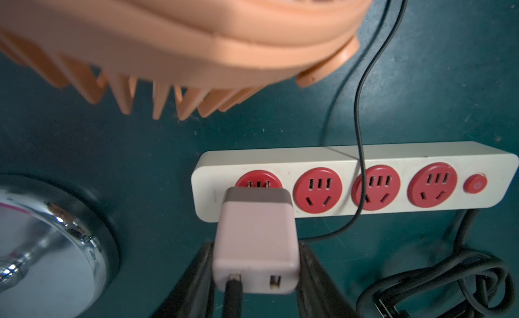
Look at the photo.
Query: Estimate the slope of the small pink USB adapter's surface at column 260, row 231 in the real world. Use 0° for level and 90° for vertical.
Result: 72 degrees
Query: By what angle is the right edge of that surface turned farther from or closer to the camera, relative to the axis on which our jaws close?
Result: farther by 2 degrees
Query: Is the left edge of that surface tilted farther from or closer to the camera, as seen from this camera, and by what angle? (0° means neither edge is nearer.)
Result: closer by 3 degrees
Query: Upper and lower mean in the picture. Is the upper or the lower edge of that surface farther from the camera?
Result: upper
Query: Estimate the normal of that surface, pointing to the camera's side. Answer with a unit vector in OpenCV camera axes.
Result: (0.04, -0.76, -0.65)
